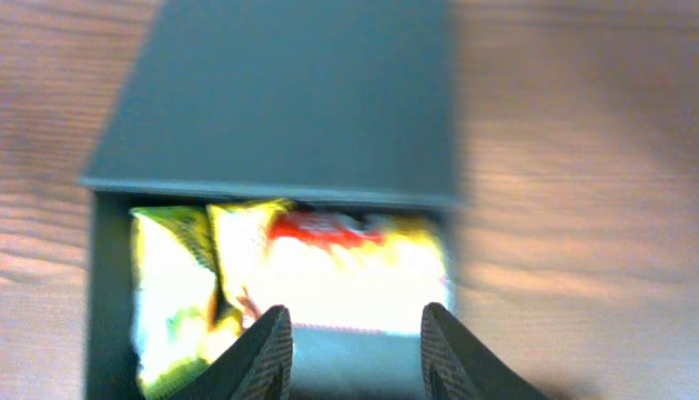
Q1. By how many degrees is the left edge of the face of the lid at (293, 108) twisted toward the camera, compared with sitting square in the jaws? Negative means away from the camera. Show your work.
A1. Normal (right, down, forward): [-0.04, -0.42, -0.91]
Line between the fingertips: [1.00, 0.01, -0.01]
Result: -2

